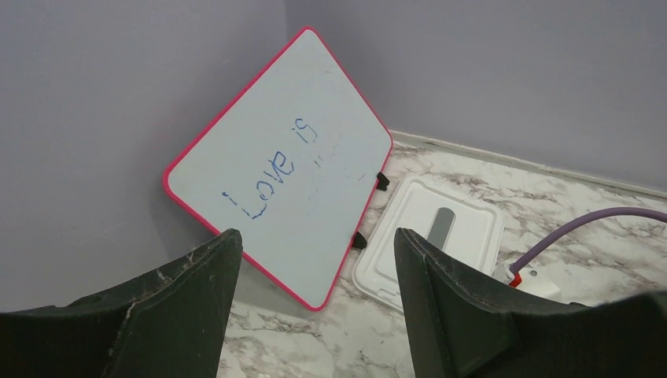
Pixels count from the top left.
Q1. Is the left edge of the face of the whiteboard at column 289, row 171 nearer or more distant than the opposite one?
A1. Nearer.

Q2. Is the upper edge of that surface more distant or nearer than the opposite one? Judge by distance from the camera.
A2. More distant.

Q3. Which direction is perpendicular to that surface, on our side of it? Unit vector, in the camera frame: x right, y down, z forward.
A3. (0.71, -0.18, -0.68)

